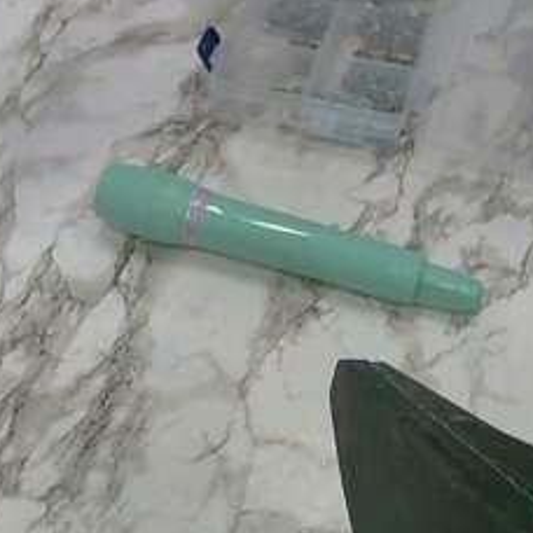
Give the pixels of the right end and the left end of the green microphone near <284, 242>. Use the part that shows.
<483, 301> and <98, 187>

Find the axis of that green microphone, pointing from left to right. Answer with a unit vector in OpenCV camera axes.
(0.95, 0.29, -0.10)

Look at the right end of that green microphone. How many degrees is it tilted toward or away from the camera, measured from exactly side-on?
5 degrees toward

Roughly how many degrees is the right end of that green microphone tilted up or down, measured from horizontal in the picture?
17 degrees down

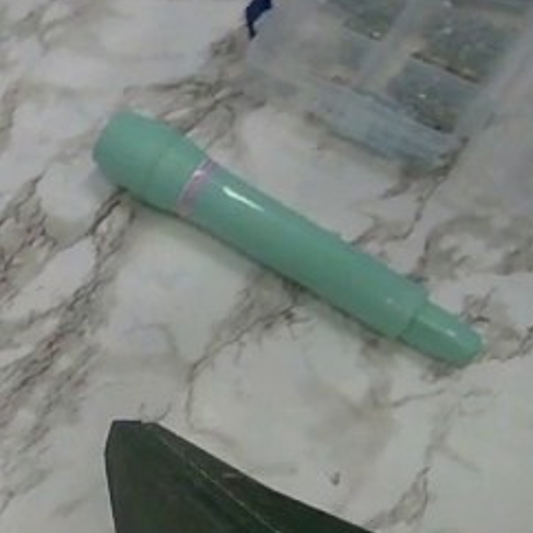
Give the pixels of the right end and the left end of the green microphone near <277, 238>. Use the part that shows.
<476, 355> and <101, 136>

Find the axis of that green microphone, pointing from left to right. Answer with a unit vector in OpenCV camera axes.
(0.84, 0.55, -0.02)

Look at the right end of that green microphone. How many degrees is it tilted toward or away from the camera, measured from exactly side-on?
2 degrees toward

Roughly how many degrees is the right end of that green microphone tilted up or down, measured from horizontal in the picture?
30 degrees down

